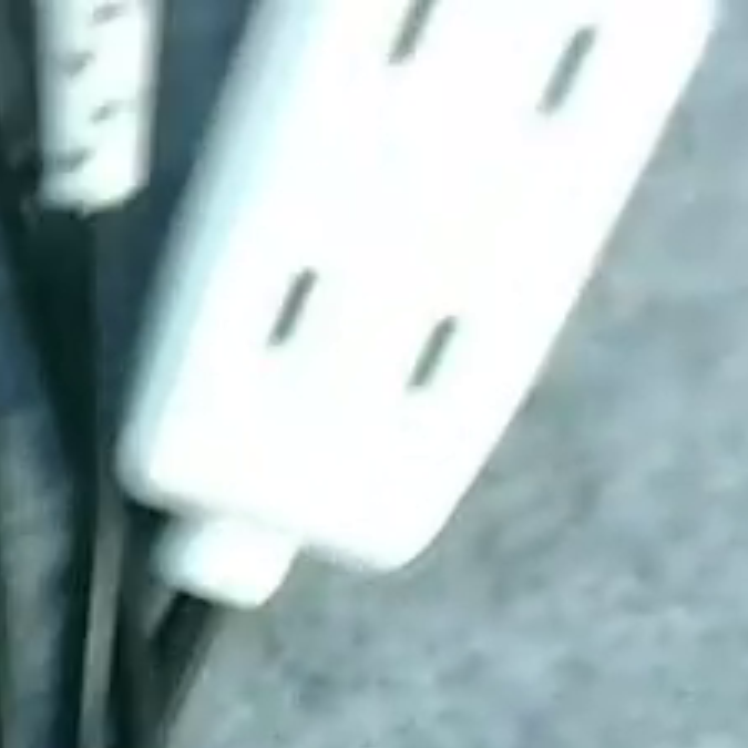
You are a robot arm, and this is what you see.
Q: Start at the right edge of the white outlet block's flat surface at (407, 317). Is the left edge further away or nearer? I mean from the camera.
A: Nearer
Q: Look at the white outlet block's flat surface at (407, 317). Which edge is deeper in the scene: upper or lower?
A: Lower
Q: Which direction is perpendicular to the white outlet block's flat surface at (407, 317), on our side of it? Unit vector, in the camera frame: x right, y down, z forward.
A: (0.29, 0.23, -0.93)
